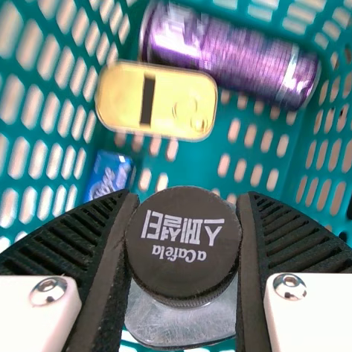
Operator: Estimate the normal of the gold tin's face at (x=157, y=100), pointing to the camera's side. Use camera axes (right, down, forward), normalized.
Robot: (-0.03, 0.06, -1.00)
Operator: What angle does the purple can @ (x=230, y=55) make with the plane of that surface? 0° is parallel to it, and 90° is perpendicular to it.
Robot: 0 degrees
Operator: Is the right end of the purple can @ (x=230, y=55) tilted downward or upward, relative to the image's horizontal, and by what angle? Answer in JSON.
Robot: {"direction": "down", "degrees": 21}
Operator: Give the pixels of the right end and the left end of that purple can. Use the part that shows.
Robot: (x=315, y=87) and (x=142, y=22)
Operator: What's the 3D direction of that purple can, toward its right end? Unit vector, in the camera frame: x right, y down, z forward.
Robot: (0.95, 0.32, -0.02)
